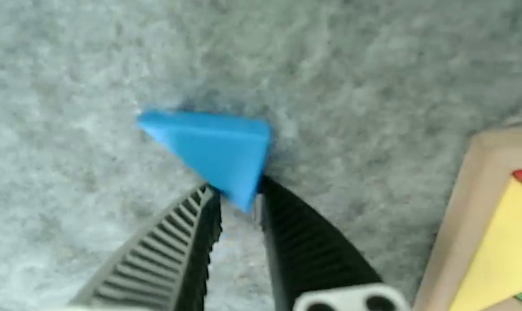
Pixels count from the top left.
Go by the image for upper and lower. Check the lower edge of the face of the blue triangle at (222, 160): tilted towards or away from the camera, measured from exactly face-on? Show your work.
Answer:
Normal (right, down, forward): [-0.02, 0.69, -0.73]
Result: Away from the camera
